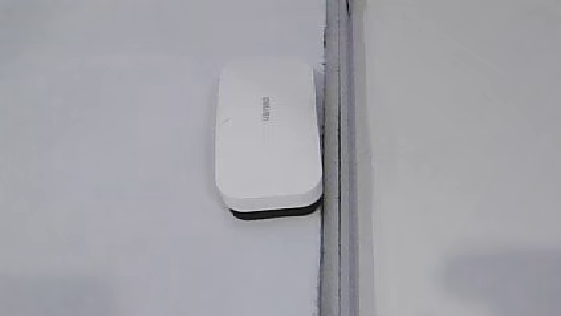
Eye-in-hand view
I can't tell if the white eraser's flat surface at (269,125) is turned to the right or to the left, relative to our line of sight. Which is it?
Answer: left
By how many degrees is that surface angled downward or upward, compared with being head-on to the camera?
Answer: up by 50°
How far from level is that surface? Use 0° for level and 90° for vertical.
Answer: 3°
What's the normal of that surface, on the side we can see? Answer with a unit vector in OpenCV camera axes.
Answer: (-0.15, -0.72, -0.67)
